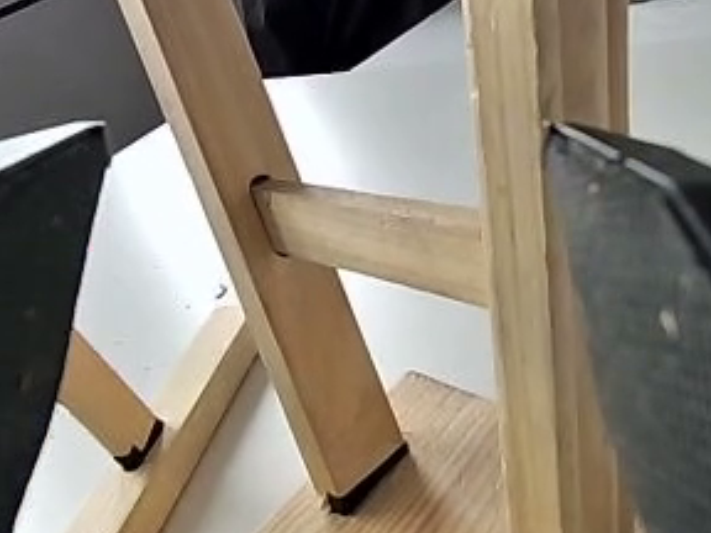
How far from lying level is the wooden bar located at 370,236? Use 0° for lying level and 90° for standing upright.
2°
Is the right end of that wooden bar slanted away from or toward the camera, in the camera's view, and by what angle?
toward by 48°
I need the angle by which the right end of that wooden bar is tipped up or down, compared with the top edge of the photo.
down by 13°
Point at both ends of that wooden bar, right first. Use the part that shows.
495,265 and 247,208
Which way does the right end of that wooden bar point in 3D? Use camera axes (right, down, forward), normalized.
[0.66, 0.18, -0.73]
